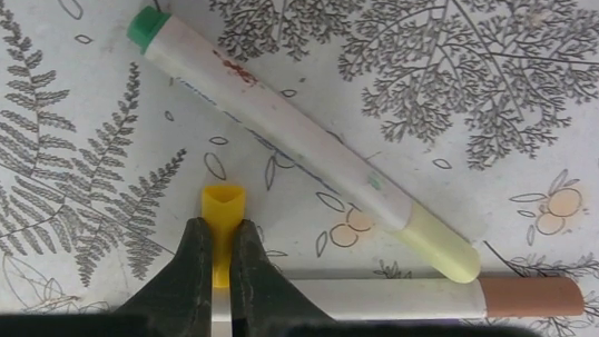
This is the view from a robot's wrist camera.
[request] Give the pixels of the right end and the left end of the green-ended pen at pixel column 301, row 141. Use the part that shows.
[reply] column 479, row 273 and column 135, row 17
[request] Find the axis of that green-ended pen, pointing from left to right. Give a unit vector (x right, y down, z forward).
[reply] [0.76, 0.56, 0.34]
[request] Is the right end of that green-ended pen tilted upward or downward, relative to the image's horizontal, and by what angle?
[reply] 37° downward
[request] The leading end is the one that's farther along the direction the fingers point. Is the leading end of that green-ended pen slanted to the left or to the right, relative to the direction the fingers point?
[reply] to the left
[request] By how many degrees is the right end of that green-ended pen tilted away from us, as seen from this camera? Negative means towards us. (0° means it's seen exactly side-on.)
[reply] 22
